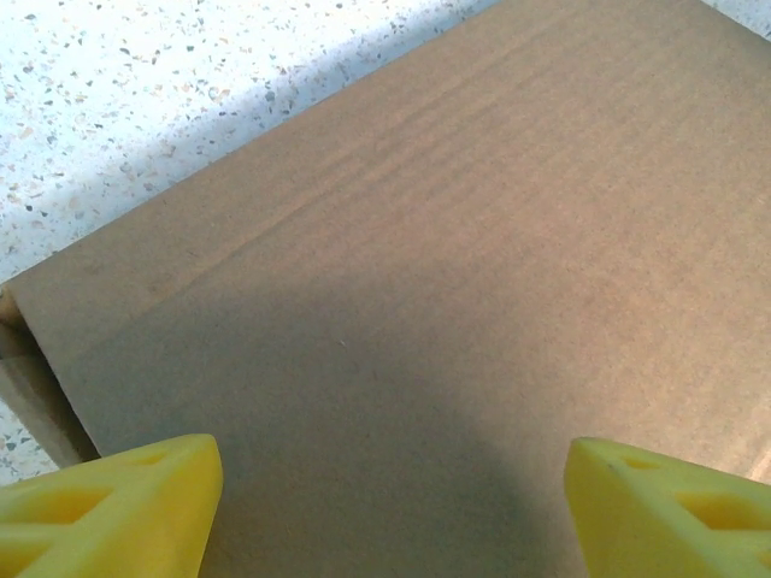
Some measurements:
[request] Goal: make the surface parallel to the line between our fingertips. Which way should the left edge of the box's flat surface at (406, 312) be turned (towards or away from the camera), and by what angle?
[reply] Turn it 7 deg away from the camera.
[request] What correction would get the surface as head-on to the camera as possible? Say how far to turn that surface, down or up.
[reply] Turn it 23 deg down.
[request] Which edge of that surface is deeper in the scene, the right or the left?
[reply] The right edge.
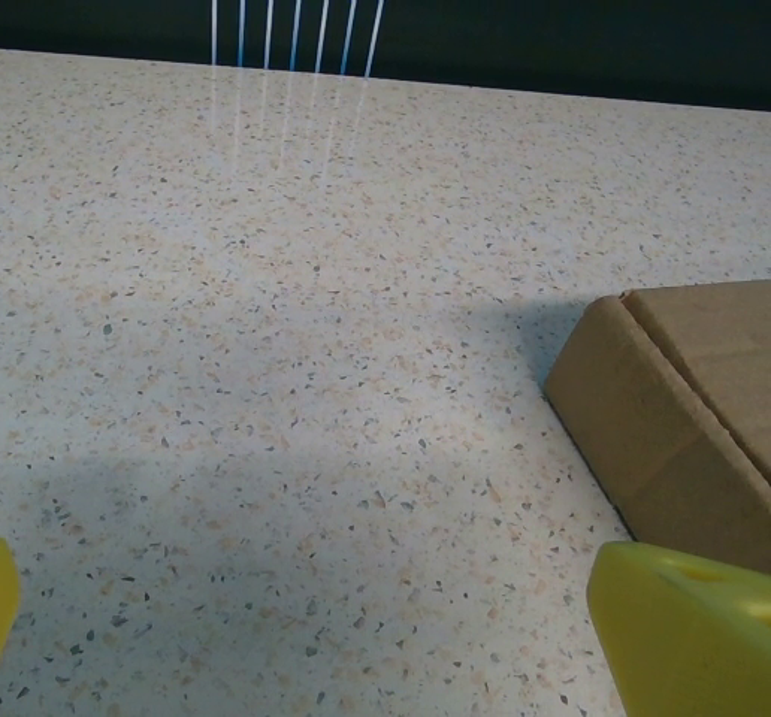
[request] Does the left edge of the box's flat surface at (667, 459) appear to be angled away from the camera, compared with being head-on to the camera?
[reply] Yes.
